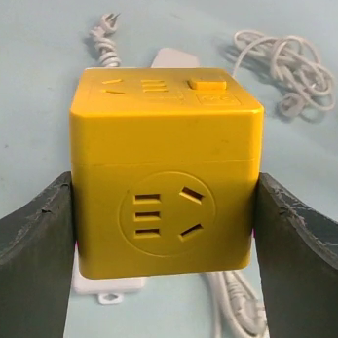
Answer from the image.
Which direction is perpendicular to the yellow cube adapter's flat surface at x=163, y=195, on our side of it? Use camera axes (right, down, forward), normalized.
[0.11, 0.41, -0.90]
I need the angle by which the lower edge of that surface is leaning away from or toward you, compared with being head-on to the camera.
Away from me by 28°.
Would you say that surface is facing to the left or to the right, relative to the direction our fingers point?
To the right.
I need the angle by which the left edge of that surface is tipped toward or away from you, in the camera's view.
Toward me by 7°.
